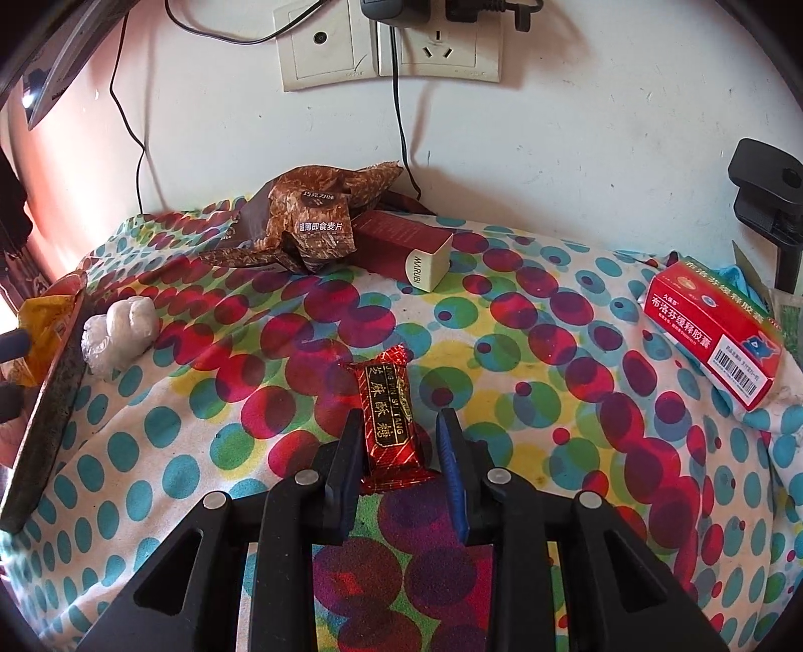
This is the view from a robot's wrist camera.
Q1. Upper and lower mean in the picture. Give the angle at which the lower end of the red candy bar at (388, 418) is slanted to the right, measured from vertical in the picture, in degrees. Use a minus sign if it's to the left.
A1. 10

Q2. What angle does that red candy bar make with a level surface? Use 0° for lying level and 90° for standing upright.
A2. 3°

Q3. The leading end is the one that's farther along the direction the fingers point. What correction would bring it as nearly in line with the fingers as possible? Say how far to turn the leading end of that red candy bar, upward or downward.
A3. turn it 39° downward

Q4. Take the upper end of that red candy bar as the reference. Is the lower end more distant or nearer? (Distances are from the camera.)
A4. nearer

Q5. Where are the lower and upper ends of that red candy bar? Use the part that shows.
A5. (401, 489) and (377, 347)

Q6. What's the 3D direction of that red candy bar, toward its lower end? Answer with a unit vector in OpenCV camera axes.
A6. x=0.17, y=0.77, z=-0.61

